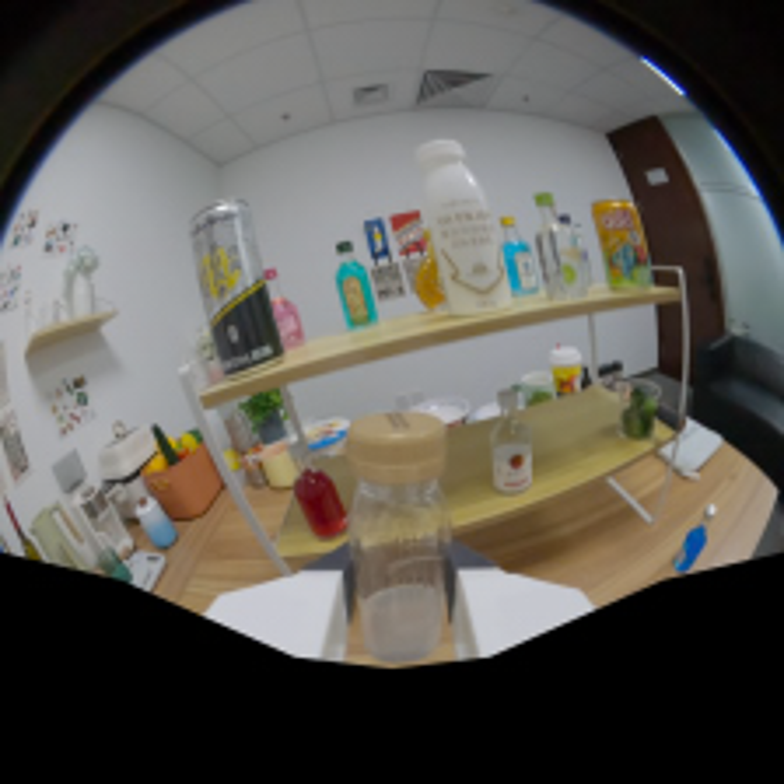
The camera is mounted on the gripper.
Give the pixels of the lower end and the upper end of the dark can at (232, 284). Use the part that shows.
(254, 366) and (217, 202)
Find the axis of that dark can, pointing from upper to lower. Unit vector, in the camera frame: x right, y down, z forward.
x=0.23, y=0.93, z=0.30
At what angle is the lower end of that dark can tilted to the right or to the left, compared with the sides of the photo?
13° to the right
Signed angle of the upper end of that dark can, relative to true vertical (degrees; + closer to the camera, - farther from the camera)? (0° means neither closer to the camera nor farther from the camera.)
0
